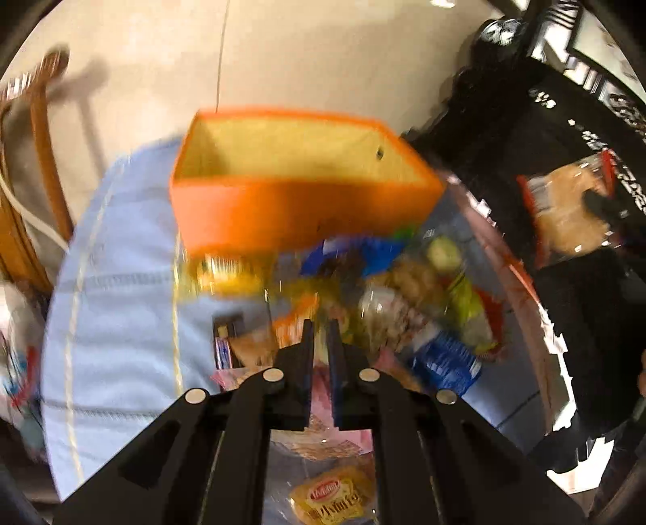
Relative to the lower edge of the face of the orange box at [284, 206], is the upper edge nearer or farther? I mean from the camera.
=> nearer
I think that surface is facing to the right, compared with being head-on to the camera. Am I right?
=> yes
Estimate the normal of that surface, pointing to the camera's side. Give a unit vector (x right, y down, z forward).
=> x=0.26, y=0.80, z=-0.55
